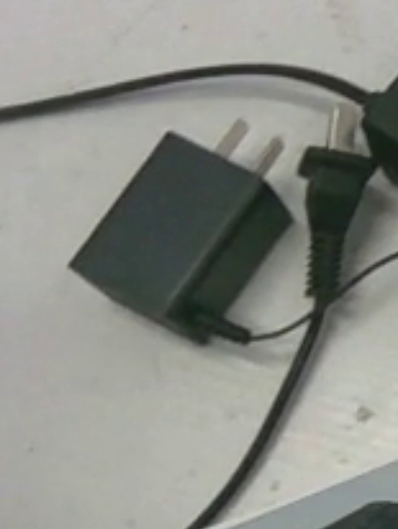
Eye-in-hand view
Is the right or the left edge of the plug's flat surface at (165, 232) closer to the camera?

the right edge

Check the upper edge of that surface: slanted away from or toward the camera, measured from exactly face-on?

away from the camera

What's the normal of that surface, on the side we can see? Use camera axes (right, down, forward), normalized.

(-0.41, -0.41, -0.82)

